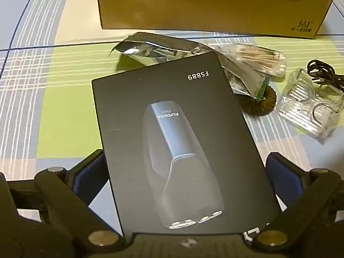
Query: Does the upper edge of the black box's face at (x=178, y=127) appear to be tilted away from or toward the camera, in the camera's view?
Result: away
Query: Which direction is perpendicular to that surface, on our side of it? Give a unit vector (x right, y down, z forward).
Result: [-0.03, -0.37, -0.93]
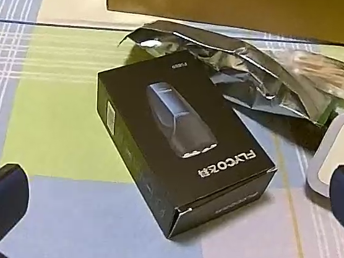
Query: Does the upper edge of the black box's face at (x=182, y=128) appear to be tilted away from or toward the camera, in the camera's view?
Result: away
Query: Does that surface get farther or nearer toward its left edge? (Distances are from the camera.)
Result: nearer
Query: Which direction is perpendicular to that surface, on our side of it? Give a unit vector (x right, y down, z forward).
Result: [0.11, -0.61, -0.78]
